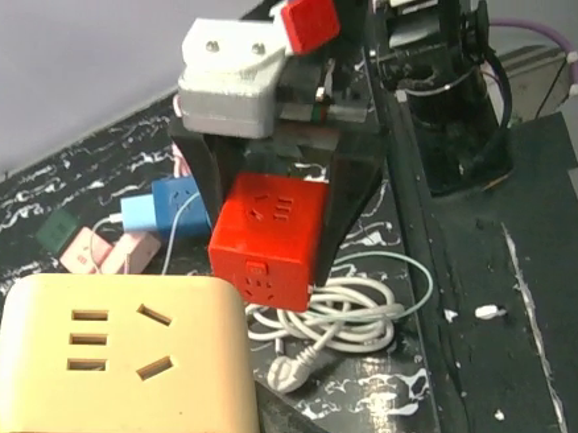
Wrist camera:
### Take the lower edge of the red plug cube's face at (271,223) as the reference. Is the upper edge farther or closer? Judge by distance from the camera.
Farther.

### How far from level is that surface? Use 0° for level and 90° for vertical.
23°.

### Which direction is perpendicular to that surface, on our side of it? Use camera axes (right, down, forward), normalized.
x=0.01, y=-0.58, z=-0.81

